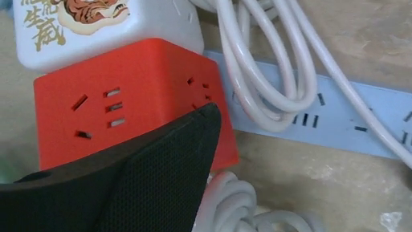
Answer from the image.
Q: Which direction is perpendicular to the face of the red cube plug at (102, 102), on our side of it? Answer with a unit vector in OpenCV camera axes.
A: (-0.46, -0.04, -0.89)
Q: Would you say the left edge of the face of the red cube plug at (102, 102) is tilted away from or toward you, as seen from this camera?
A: Away.
